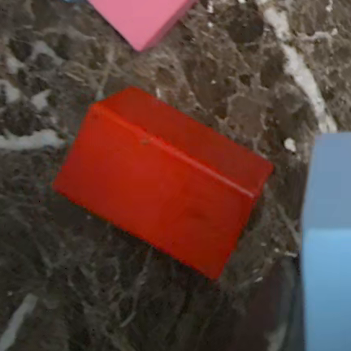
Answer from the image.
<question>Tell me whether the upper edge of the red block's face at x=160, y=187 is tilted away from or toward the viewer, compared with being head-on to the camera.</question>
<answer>Toward.</answer>
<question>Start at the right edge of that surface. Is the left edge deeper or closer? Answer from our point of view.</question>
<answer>Deeper.</answer>
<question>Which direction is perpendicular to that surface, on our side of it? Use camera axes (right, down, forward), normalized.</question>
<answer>[-0.33, 0.33, -0.89]</answer>
